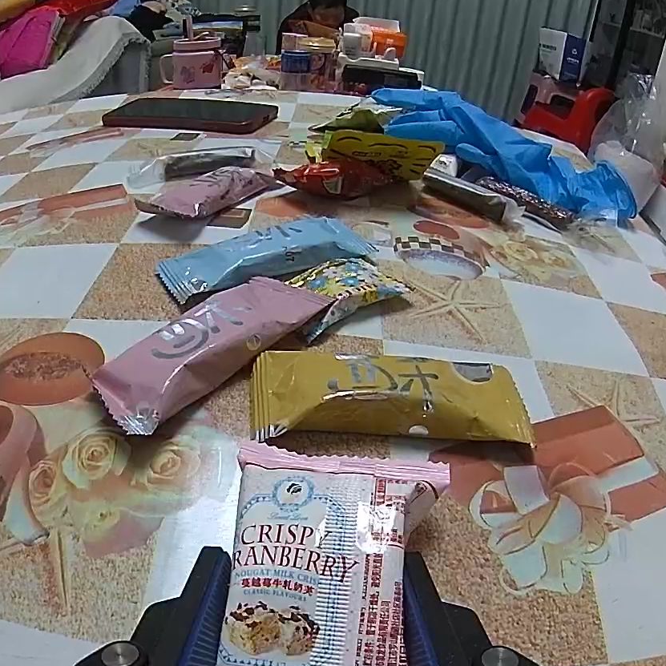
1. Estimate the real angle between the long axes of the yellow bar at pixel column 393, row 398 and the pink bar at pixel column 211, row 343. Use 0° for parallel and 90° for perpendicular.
49°.
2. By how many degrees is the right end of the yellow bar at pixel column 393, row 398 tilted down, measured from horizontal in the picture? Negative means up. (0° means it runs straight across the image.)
5
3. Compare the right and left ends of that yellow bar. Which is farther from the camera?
Right.
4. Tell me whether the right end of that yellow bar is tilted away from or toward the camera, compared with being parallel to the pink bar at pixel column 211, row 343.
Toward.
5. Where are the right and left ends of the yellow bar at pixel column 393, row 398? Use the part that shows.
column 537, row 412 and column 249, row 386
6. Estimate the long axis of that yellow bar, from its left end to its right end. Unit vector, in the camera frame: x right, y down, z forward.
[0.99, 0.09, 0.13]
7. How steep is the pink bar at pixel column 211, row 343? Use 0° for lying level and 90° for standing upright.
1°.
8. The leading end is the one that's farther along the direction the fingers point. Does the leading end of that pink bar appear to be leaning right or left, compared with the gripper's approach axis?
Right.
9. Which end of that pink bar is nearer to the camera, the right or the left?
Left.
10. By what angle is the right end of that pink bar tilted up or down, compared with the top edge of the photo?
Up by 32°.
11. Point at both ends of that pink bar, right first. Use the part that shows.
column 318, row 279 and column 107, row 412
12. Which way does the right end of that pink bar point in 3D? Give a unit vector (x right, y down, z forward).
[0.62, -0.44, 0.66]
